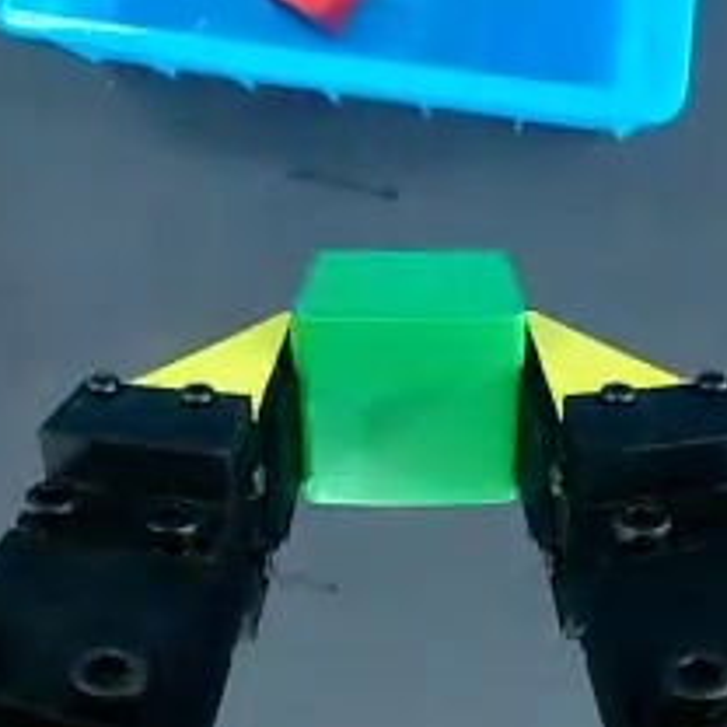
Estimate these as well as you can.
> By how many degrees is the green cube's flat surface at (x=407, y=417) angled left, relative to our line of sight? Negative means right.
0
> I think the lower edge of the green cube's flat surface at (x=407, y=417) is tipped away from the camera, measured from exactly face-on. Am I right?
Yes
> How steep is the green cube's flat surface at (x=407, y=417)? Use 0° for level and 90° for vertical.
16 deg
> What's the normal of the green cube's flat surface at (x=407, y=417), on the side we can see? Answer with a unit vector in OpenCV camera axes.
x=-0.05, y=0.41, z=-0.91
